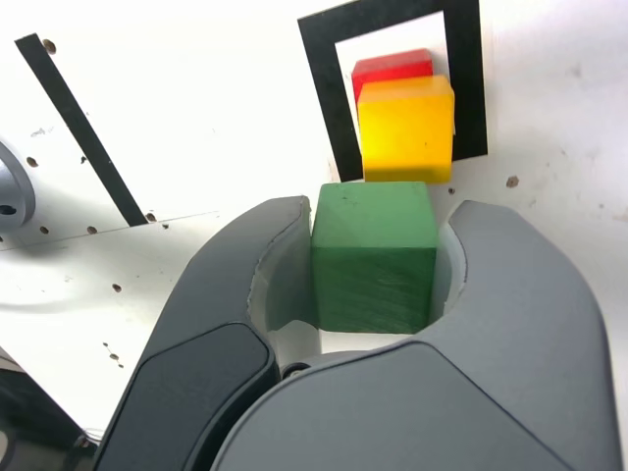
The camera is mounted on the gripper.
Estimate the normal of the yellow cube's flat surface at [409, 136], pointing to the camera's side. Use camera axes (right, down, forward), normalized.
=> x=-0.17, y=0.51, z=-0.85
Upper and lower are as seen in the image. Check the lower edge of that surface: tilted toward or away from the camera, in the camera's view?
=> Away from the camera.
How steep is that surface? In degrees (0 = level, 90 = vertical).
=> 2°.
